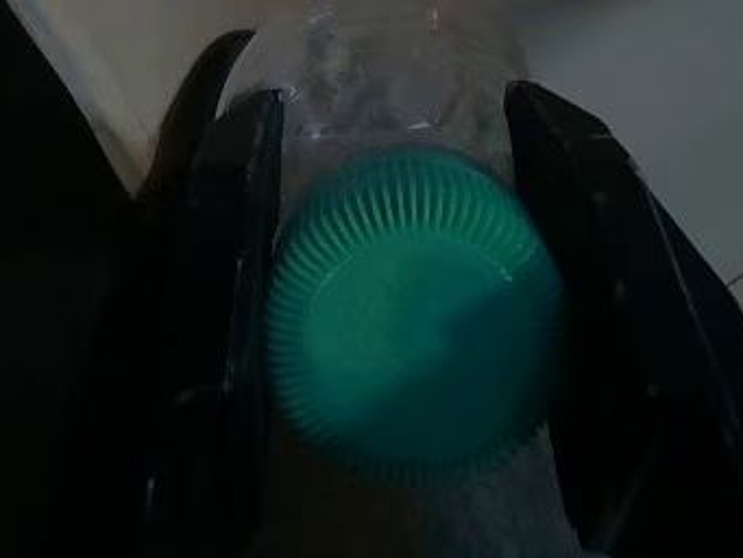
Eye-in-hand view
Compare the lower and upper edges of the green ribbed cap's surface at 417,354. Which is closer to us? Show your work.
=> Normal (right, down, forward): (0.00, 0.22, -0.97)
Result: Upper.
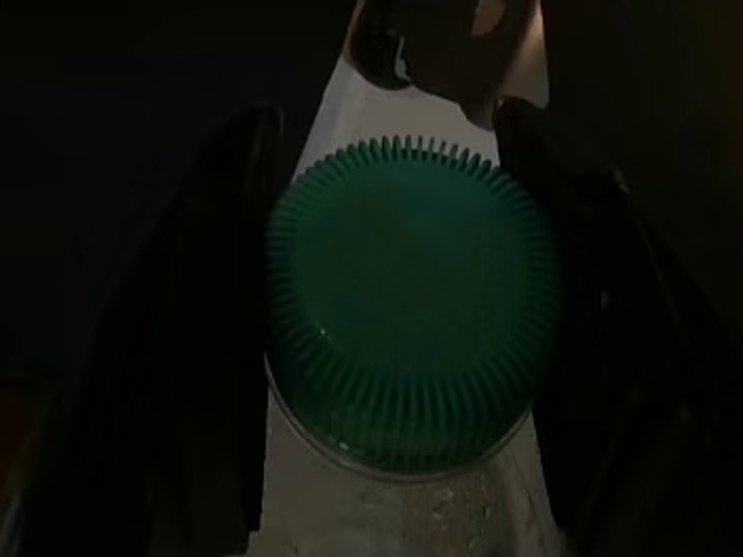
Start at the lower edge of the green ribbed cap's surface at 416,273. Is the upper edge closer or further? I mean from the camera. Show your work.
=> Normal (right, down, forward): (0.15, -0.37, -0.92)
Result: Further.
